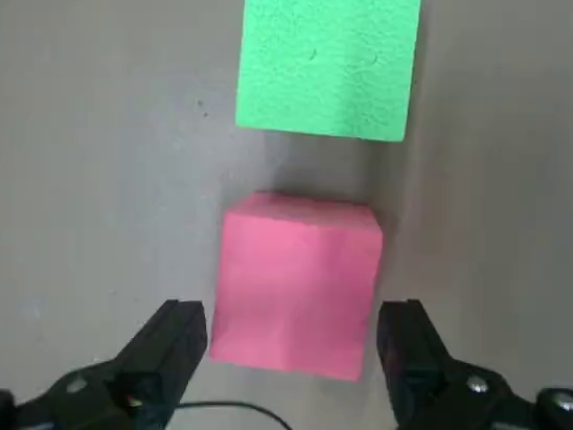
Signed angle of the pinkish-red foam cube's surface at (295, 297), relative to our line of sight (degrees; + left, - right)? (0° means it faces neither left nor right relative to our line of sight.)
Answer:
3
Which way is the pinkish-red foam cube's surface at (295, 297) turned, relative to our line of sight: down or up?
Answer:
down
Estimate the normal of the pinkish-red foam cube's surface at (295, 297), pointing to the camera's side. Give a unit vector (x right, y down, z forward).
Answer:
x=-0.08, y=0.16, z=-0.98
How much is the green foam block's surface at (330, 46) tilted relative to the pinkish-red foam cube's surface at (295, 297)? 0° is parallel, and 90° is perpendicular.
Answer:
2 degrees
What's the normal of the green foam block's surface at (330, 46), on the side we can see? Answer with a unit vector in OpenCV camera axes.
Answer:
x=-0.05, y=0.19, z=-0.98
